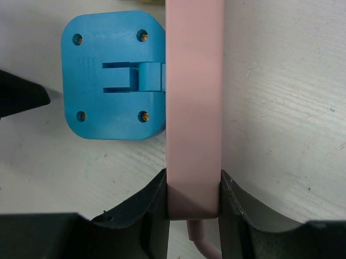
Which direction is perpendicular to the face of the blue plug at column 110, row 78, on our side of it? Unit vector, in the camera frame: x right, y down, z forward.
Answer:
x=-0.28, y=0.04, z=-0.96
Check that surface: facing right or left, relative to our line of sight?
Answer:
left
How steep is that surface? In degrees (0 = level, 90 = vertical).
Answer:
5 deg
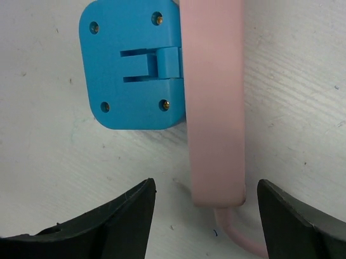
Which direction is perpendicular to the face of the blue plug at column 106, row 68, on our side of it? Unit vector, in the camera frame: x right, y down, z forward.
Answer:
x=-0.39, y=0.14, z=-0.91
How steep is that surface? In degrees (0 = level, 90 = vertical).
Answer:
7 deg
